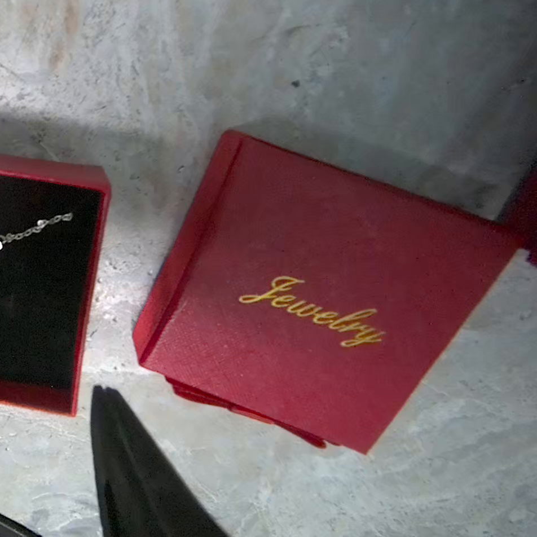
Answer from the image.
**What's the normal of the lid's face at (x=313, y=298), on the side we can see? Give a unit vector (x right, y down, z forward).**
[0.40, 0.40, -0.82]

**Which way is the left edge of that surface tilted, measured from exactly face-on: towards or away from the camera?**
towards the camera

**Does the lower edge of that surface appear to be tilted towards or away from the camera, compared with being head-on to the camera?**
away from the camera

